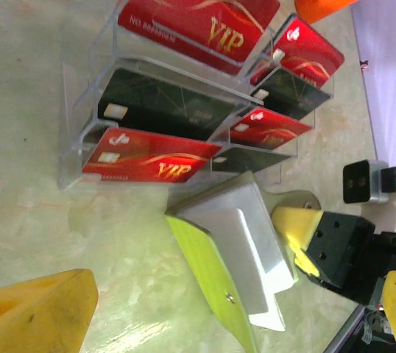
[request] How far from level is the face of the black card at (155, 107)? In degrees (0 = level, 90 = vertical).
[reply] 67°
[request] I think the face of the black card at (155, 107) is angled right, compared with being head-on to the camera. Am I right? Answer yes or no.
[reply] yes
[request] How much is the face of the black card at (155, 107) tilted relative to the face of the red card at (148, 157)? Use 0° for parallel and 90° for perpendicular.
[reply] 1°
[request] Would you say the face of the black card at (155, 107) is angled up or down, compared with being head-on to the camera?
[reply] down
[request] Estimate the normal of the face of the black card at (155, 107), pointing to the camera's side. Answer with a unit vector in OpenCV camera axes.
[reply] (0.28, 0.87, -0.41)
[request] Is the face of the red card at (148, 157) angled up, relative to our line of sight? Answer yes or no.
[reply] no
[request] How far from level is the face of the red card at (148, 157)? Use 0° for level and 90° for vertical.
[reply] 68°
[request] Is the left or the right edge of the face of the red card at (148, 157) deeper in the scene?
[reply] right
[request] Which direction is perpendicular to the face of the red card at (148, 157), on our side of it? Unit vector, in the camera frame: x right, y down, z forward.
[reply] (0.26, 0.88, -0.41)
